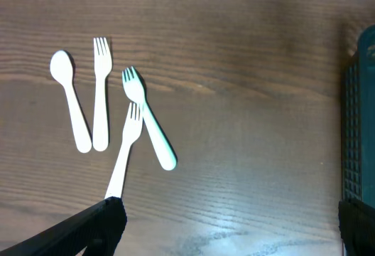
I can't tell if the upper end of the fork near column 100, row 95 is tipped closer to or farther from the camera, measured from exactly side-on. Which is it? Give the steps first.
Ends: upper column 102, row 37; lower column 99, row 151
Axis, lower to upper (right, down, forward): x=-0.01, y=-1.00, z=0.07
Result: Farther.
